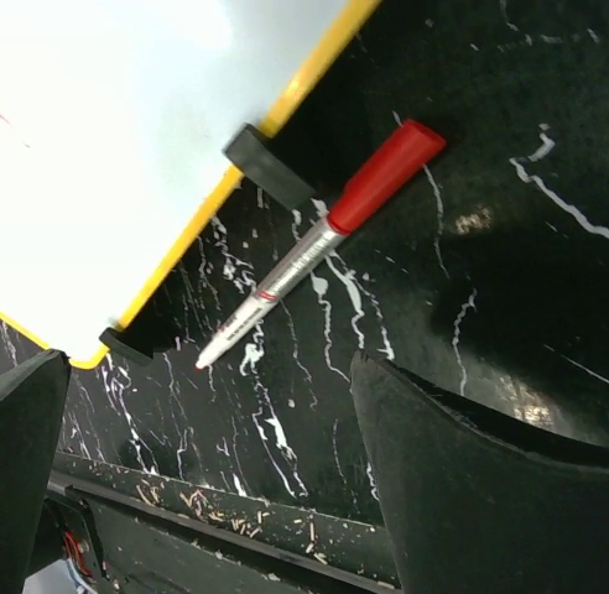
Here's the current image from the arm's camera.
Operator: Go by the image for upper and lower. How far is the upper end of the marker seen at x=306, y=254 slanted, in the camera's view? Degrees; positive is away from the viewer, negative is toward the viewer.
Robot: -41
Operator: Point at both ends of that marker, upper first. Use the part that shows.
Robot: x=431, y=128 and x=196, y=366
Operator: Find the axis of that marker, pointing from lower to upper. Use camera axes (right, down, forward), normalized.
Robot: x=0.56, y=-0.52, z=-0.65
